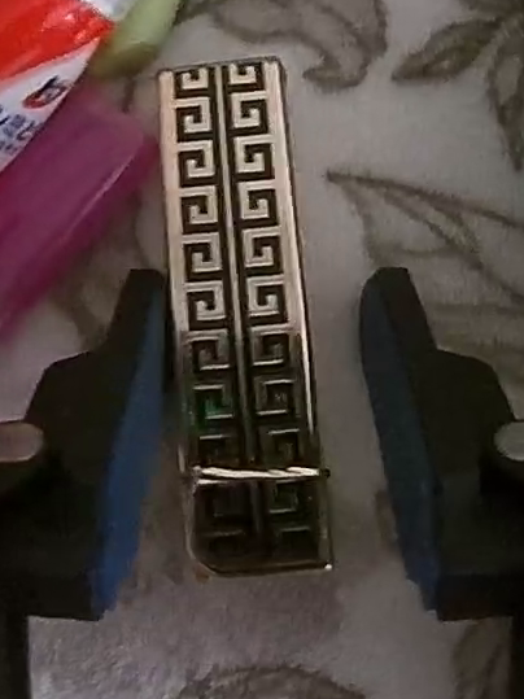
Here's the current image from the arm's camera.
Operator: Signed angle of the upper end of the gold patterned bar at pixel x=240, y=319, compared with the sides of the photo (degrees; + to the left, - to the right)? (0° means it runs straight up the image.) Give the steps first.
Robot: Ends: upper x=217, y=61; lower x=266, y=575
Result: 5
